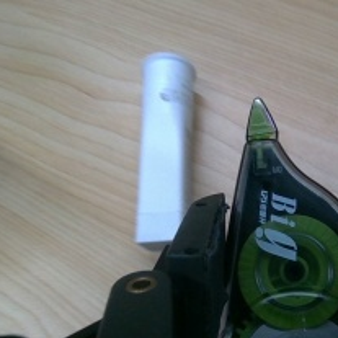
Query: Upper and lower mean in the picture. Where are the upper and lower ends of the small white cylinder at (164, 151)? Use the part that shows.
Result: (169, 52) and (159, 244)
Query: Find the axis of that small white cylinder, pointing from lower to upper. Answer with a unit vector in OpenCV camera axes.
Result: (0.05, -0.92, 0.39)
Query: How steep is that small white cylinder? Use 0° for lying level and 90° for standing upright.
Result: 3 degrees
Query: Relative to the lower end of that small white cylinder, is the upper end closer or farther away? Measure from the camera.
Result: Farther away
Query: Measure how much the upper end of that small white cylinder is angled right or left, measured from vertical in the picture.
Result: Right by 3 degrees
